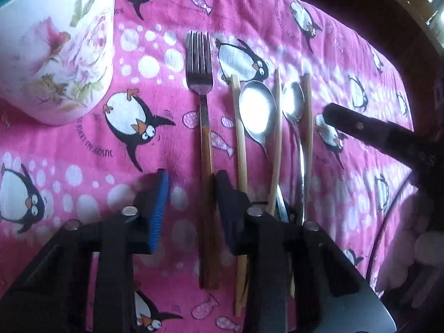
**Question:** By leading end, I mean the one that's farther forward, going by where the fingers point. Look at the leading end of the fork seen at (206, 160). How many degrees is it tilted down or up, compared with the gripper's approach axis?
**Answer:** Up by 51 degrees.

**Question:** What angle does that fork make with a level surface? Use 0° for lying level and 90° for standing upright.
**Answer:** 0 degrees.

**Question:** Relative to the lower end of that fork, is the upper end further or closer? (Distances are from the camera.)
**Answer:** Further.

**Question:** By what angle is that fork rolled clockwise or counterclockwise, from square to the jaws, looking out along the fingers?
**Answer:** Counterclockwise by 2 degrees.

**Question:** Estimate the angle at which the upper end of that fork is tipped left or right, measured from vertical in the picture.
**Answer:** Left by 3 degrees.

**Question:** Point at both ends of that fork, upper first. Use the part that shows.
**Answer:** (197, 30) and (210, 289)

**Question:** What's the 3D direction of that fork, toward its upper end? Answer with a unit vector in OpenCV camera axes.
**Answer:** [-0.08, -0.97, 0.23]

